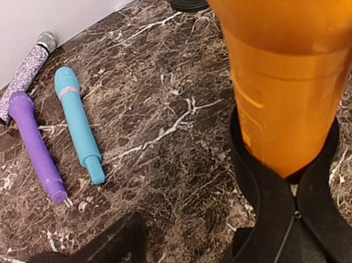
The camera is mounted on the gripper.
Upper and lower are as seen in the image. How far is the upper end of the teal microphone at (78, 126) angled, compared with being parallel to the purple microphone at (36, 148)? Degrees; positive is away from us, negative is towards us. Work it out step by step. Ends: upper (62, 67); lower (100, 184)
Axis, lower to upper (right, down, forward): x=-0.46, y=-0.72, z=0.52
Other ends: upper (16, 92); lower (62, 202)
Other axis, lower to upper: x=-0.61, y=-0.61, z=0.50
Result: -2
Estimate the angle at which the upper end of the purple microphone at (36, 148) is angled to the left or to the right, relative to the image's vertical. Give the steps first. Ends: upper (16, 92); lower (62, 202)
Result: 22° left.
